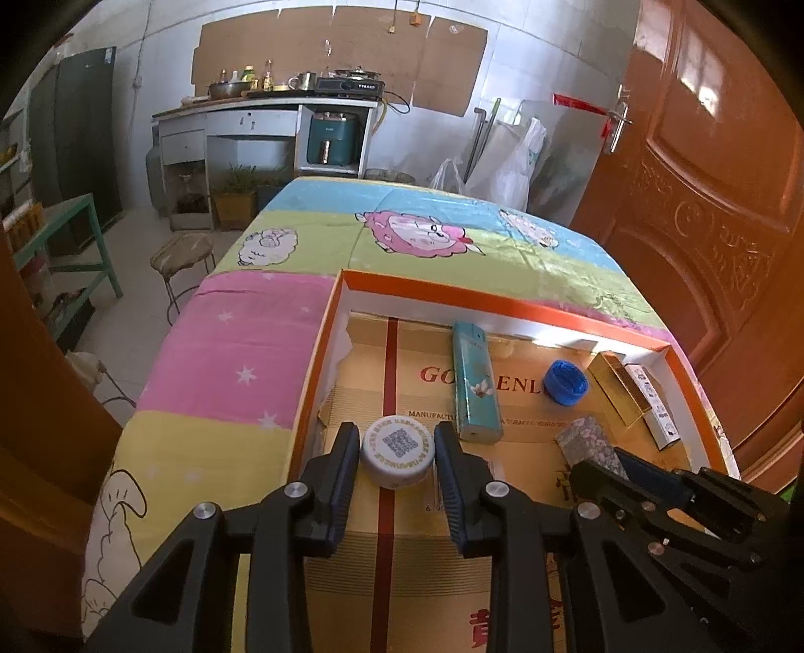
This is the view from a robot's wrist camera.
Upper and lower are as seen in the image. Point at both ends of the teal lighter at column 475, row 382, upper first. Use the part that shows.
column 469, row 321 and column 479, row 444
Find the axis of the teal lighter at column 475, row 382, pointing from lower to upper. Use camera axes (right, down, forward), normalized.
x=0.10, y=-0.62, z=0.78
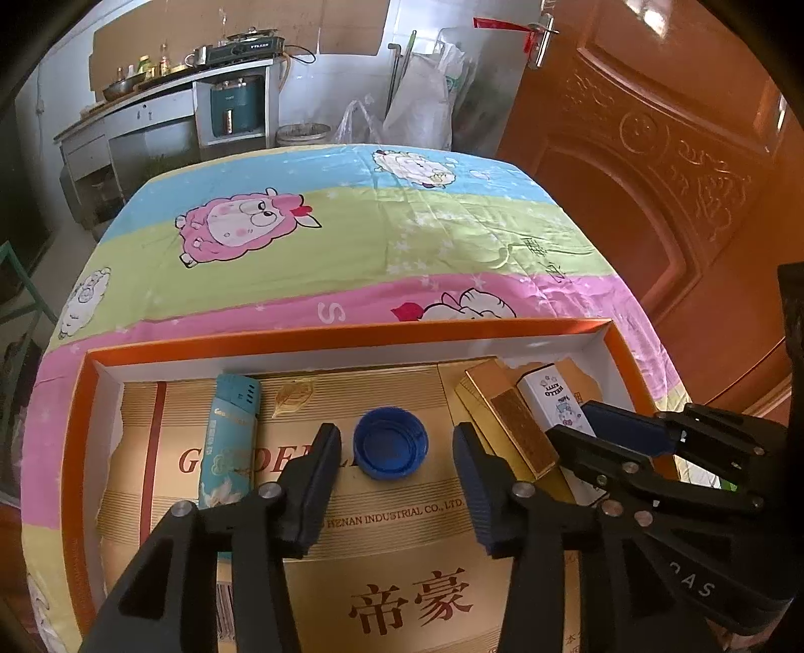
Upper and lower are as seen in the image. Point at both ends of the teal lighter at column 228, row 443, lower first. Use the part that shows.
column 222, row 512 and column 240, row 374
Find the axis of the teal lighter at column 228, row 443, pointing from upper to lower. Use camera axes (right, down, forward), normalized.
x=0.10, y=0.75, z=-0.65
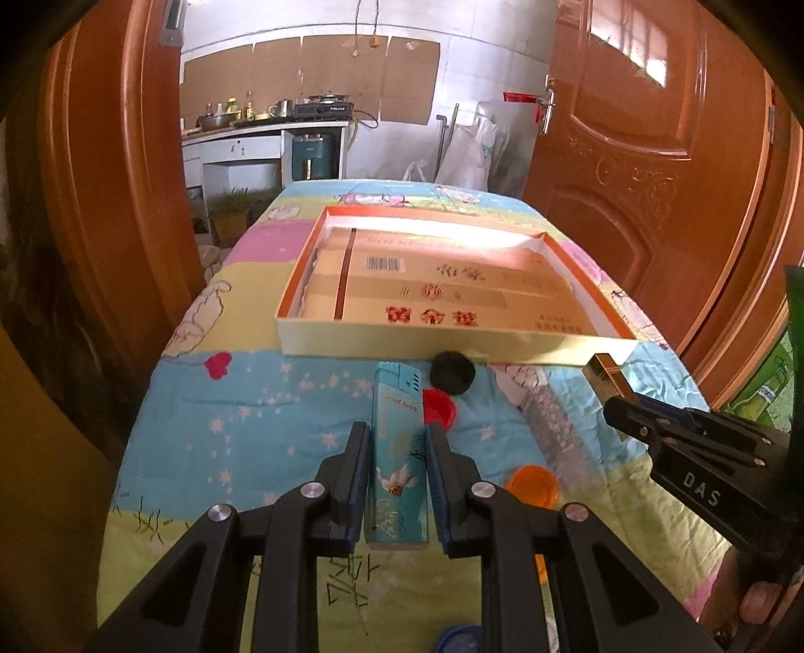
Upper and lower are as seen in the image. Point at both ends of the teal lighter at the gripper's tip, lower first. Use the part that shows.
column 397, row 549 and column 395, row 363
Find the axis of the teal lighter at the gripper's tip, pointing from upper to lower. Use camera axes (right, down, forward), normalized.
x=0.02, y=0.71, z=-0.71
